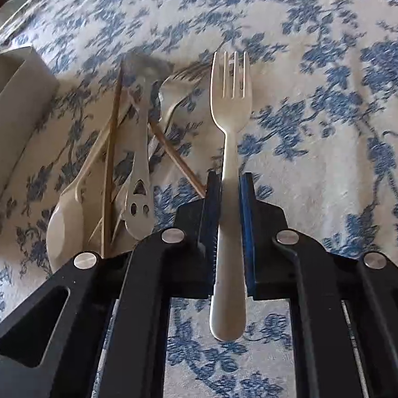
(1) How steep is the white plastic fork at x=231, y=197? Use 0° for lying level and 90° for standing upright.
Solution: 11°.
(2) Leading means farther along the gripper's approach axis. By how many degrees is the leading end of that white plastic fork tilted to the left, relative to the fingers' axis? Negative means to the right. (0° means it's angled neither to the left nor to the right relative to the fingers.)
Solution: -1
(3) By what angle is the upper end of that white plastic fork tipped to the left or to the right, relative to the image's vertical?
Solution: 0°.
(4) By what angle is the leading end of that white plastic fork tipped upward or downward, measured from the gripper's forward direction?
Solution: 25° up.
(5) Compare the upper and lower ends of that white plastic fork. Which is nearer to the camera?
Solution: Lower.
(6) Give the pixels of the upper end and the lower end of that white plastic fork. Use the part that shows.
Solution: x=231, y=51 and x=230, y=341
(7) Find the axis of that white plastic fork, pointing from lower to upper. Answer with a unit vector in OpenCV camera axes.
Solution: (0.08, -0.84, 0.53)
